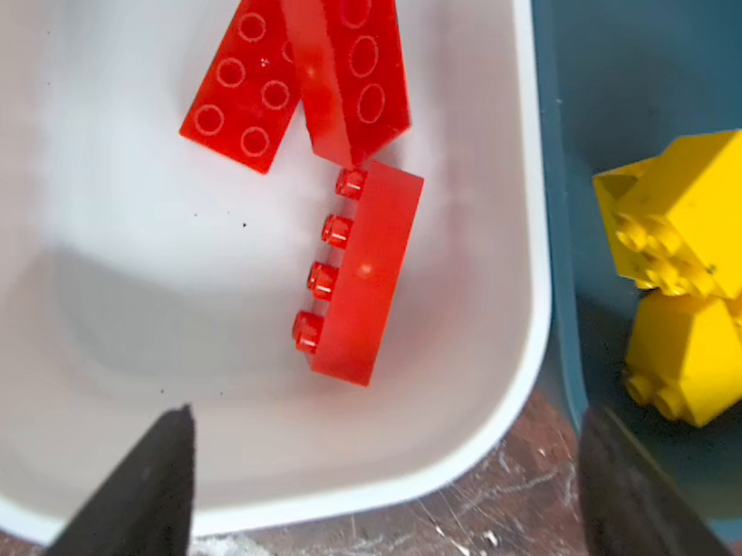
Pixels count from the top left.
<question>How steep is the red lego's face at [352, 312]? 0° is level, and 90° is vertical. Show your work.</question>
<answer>Normal (right, down, forward): x=0.16, y=0.25, z=-0.96
Up: x=0.19, y=0.12, z=-0.97
Result: 7°</answer>
